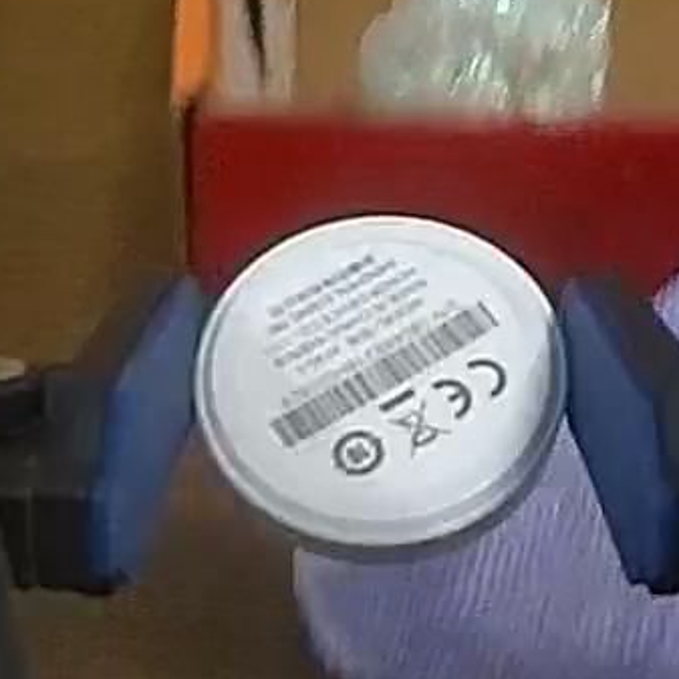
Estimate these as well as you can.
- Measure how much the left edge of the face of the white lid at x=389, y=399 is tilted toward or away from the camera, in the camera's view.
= Away from the camera by 3 degrees.
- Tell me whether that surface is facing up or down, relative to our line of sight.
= Up.
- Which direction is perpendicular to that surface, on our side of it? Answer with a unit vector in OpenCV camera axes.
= (-0.08, -0.35, -0.93)
